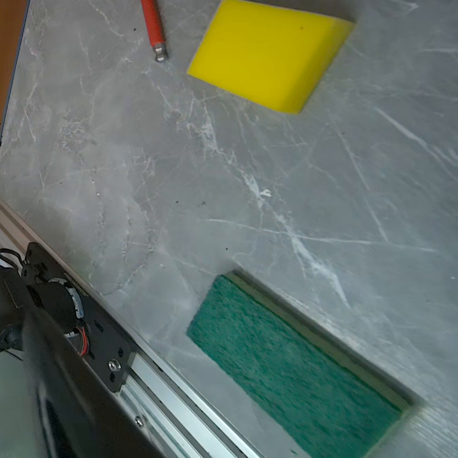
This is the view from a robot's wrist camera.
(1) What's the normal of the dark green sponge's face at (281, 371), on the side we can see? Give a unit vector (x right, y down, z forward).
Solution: (-0.48, 0.08, -0.87)
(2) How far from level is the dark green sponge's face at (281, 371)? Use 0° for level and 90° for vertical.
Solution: 2°
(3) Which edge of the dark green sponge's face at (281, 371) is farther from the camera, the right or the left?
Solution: Left
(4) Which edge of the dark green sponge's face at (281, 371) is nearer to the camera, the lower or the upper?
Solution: Upper
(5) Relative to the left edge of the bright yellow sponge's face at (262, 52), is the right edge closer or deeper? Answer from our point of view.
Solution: Closer
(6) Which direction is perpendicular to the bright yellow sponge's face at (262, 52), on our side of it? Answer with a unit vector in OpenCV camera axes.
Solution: (-0.50, 0.07, -0.86)
